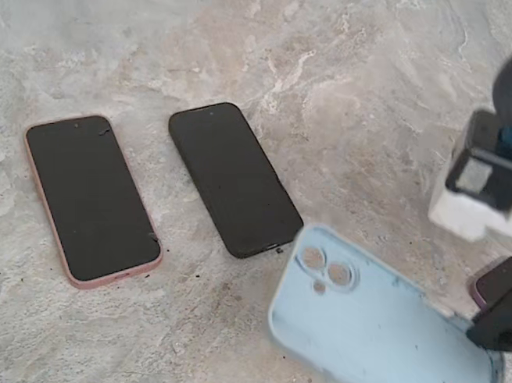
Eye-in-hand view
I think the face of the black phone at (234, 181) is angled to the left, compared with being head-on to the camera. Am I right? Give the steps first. Normal (right, down, forward): (0.24, -0.59, -0.77)
Result: nope
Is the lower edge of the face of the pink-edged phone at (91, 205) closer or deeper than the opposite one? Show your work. Normal (right, down, forward): (0.24, -0.60, -0.77)
Result: closer
